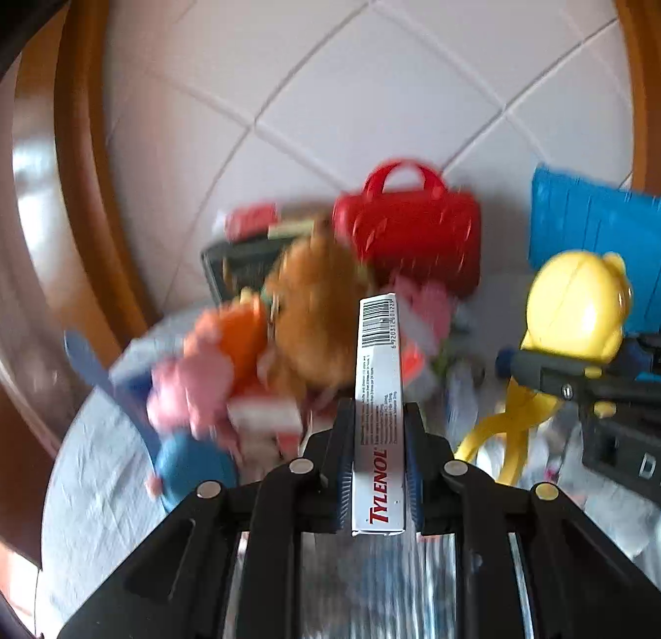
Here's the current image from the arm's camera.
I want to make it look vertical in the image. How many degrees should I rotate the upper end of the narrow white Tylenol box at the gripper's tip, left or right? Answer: 0 deg.
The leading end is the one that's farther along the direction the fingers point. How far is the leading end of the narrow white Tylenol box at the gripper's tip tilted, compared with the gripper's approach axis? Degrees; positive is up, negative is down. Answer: 38
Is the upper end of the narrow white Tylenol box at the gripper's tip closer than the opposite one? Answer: Nope.
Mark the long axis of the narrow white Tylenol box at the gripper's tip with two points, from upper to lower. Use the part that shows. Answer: column 379, row 293 and column 379, row 534
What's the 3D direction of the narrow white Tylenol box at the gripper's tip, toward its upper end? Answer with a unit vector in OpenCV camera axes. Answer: (0.10, -0.78, 0.61)
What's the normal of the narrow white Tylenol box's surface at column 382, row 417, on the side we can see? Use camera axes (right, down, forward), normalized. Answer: (-0.27, -0.61, -0.74)
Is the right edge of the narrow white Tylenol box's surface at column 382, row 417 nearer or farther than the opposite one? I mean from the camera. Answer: Nearer.
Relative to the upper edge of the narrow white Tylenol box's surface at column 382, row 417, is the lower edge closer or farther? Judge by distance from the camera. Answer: Closer.
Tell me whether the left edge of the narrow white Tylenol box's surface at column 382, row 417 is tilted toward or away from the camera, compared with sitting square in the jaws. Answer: Away.
